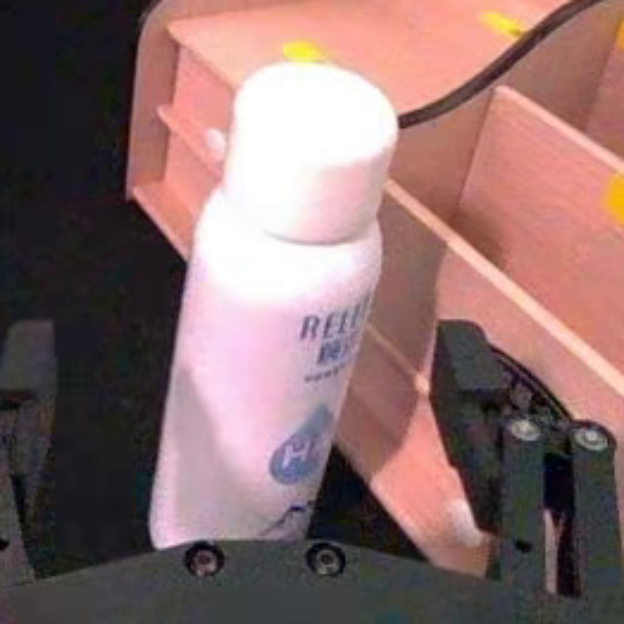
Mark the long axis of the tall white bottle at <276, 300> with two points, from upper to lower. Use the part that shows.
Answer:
<318, 63> and <229, 566>
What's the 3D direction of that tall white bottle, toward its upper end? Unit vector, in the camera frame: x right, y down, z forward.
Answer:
x=0.17, y=-0.77, z=-0.62
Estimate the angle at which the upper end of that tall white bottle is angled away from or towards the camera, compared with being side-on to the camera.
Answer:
Towards by 41 deg.
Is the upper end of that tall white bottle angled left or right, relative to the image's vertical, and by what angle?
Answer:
Right by 10 deg.
